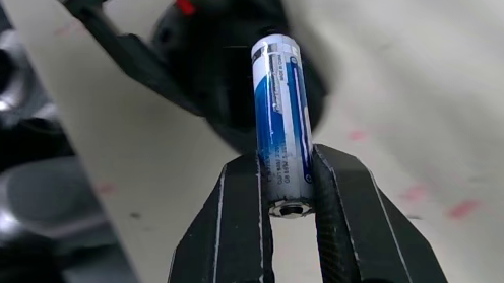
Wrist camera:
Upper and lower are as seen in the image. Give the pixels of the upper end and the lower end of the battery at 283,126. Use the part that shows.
274,34 and 293,217
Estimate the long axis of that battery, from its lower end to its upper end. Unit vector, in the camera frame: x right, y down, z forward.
x=-0.03, y=-0.81, z=0.58
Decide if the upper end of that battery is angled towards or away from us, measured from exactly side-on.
away from us
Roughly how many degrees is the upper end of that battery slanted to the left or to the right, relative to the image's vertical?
6 deg to the left
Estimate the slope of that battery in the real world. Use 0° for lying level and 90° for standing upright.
18 deg
